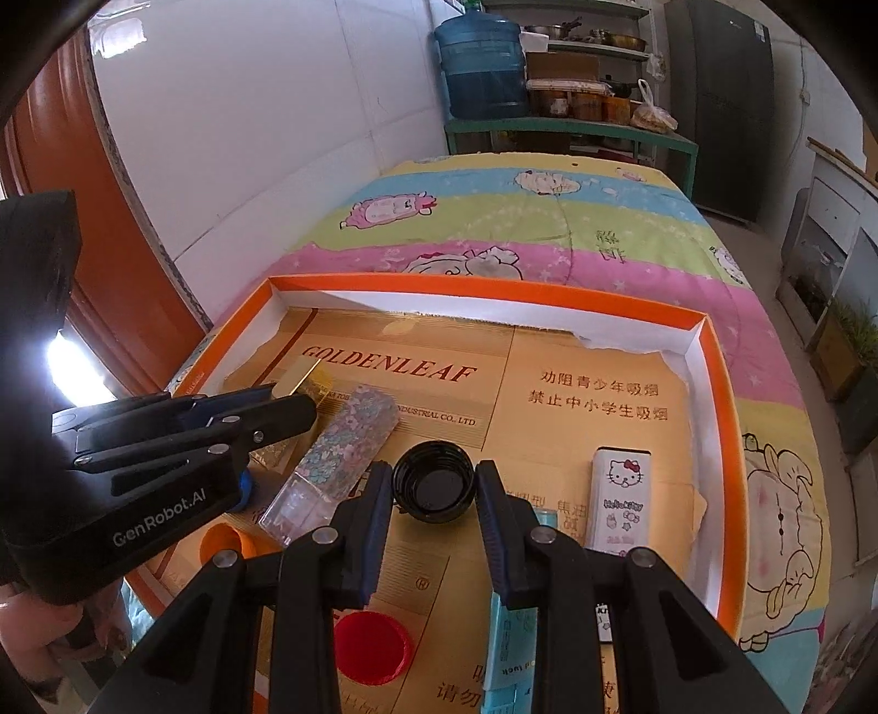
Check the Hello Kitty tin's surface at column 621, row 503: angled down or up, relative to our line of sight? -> Up
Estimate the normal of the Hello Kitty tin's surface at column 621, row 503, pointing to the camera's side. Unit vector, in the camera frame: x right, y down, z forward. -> [-0.18, -0.64, -0.75]
